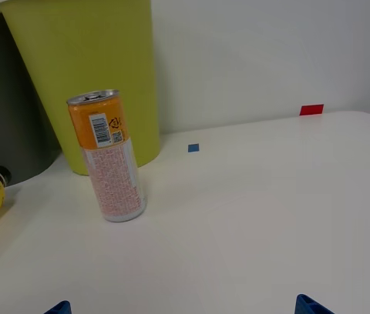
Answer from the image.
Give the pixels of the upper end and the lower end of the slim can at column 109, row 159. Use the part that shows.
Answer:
column 90, row 92 and column 127, row 220
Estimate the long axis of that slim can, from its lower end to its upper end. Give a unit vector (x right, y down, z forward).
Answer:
x=-0.14, y=-0.92, z=-0.37
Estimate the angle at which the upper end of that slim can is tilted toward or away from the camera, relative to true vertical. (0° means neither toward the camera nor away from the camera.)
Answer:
1° toward
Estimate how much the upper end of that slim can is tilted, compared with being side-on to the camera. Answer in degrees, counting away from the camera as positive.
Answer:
-21
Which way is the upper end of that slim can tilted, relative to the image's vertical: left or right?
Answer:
Left
